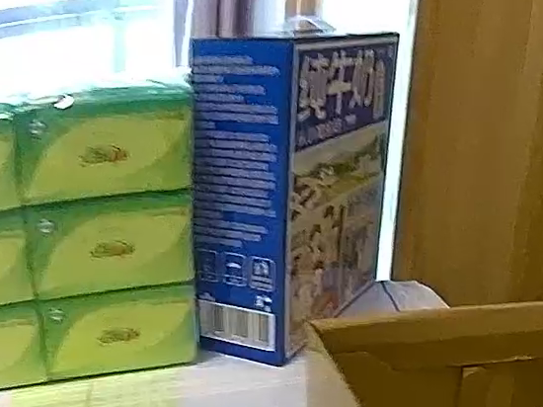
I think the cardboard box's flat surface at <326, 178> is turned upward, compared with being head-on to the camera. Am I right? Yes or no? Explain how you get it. Normal (right, down, forward): (0.87, 0.14, -0.46)
Result: no
